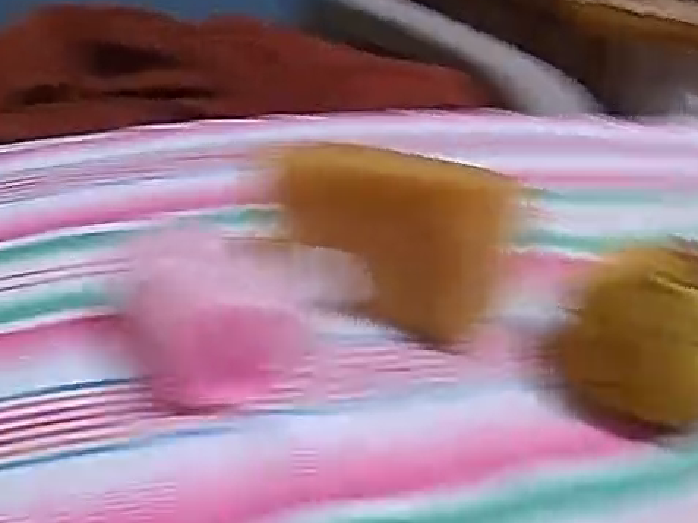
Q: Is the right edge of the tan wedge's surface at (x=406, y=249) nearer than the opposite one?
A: yes
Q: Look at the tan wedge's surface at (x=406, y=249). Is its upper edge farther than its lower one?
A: no
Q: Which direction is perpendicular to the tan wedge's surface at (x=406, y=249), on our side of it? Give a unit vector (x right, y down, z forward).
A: [-0.30, 0.28, -0.91]
